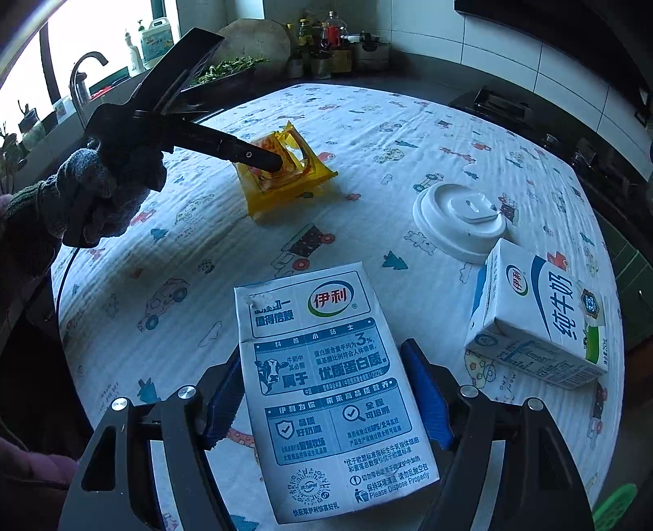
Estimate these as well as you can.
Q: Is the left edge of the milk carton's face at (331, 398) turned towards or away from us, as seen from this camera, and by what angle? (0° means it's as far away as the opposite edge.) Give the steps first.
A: Normal (right, down, forward): [0.01, -0.62, -0.79]
Result: Towards by 2 degrees.
